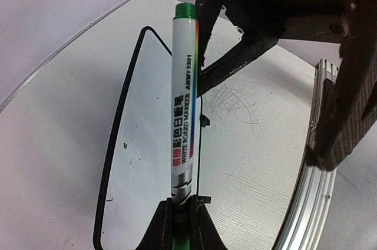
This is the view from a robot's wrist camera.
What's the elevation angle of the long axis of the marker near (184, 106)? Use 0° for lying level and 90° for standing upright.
34°
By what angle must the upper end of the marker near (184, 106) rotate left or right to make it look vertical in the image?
Turn it left by 2°
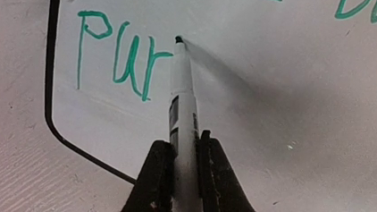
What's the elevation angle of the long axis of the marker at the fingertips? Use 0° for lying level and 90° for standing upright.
24°
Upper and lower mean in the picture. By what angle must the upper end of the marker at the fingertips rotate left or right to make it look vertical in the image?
Turn it right by 2°
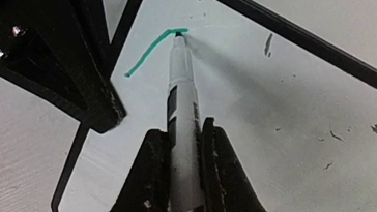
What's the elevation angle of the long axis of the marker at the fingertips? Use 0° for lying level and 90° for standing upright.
27°
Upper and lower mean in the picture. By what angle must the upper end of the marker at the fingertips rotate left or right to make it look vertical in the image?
Turn it right by 3°
